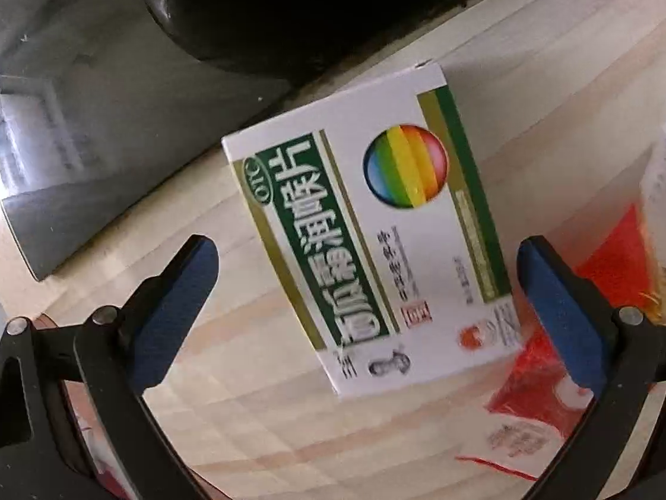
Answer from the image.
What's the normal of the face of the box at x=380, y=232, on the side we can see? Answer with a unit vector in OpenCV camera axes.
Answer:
(-0.07, 0.35, -0.94)
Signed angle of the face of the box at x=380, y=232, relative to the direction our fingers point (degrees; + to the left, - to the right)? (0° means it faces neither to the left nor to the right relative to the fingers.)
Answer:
-1
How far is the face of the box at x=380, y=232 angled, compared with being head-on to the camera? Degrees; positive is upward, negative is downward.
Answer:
-18
